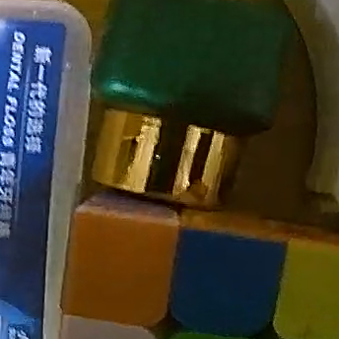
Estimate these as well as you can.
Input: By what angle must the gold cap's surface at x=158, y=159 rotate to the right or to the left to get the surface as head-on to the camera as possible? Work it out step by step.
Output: Normal (right, down, forward): x=0.11, y=0.13, z=-0.99
Result: turn it 5 degrees left
